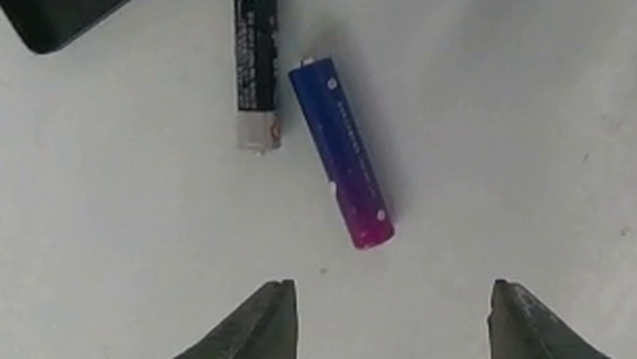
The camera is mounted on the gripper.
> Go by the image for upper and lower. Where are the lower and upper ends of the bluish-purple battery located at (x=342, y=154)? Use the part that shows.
(x=375, y=247) and (x=308, y=60)
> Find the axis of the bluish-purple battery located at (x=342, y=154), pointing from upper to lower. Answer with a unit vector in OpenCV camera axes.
[0.34, 0.93, 0.11]
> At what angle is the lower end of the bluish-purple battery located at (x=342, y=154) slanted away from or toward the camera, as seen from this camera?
6° away.
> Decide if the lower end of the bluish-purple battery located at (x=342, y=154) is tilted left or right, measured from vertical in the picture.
Right.
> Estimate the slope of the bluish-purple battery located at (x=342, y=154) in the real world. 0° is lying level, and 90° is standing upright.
3°.
